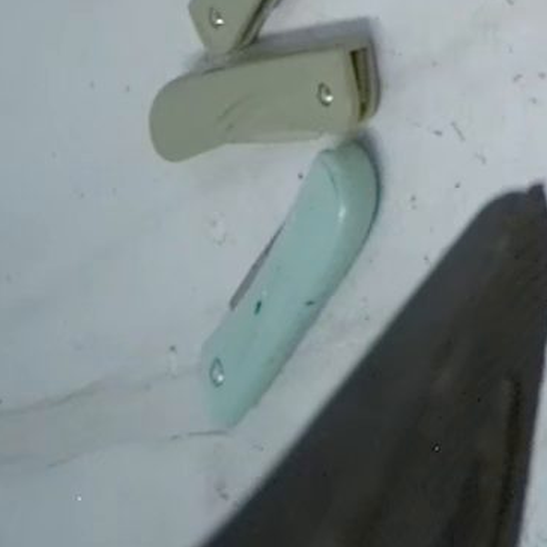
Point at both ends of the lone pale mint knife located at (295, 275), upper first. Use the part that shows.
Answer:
(371, 145) and (208, 425)
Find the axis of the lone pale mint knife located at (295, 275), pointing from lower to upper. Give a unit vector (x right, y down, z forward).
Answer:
x=0.27, y=-0.51, z=-0.81
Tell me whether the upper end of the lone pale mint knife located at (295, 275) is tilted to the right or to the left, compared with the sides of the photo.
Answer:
Right.
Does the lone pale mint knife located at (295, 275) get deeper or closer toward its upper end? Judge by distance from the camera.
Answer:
Closer.
